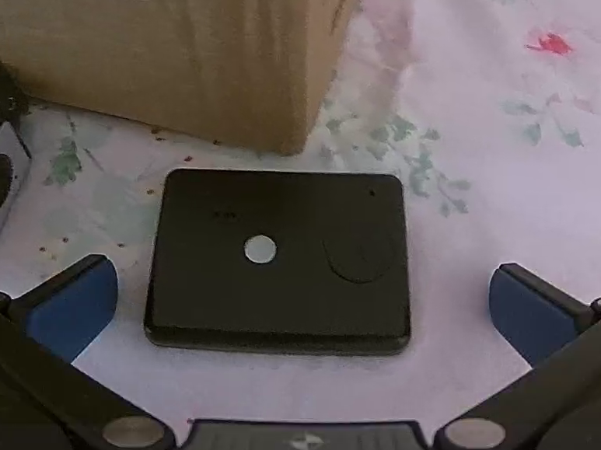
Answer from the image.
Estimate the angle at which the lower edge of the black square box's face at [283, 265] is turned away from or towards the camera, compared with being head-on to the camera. towards the camera by 21 degrees
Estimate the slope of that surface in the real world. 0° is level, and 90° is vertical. 1 degree
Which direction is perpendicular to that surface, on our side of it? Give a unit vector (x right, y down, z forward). x=0.01, y=-0.43, z=-0.91
